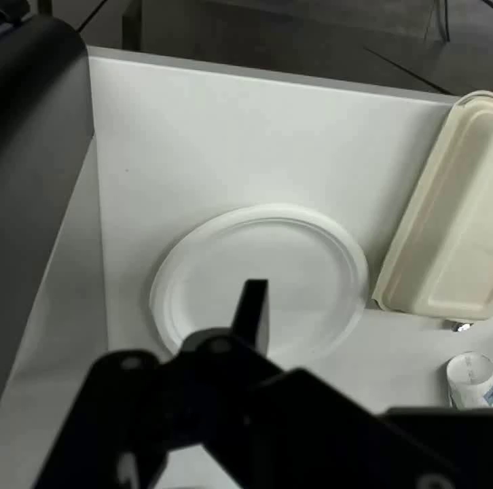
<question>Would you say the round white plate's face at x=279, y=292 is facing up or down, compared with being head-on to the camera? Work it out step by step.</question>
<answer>Normal (right, down, forward): x=0.12, y=0.51, z=-0.85
Result: Down.</answer>
